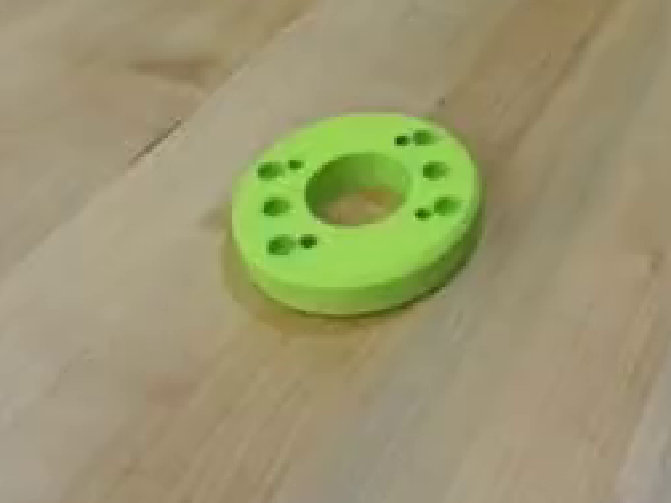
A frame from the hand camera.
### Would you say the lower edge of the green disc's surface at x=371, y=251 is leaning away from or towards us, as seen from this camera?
towards us

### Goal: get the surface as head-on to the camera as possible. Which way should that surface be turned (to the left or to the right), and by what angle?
turn it to the right by 9°

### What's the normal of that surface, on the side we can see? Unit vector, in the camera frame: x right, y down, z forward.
(-0.15, -0.65, -0.75)

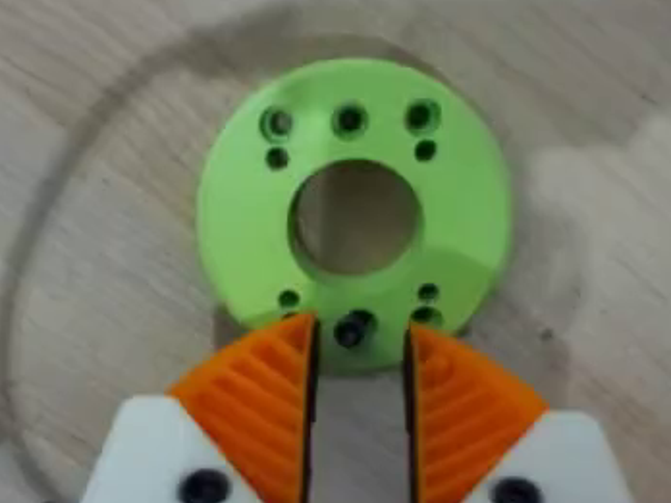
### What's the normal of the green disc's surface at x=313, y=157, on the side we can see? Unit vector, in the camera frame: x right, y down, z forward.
(-0.01, 0.24, -0.97)

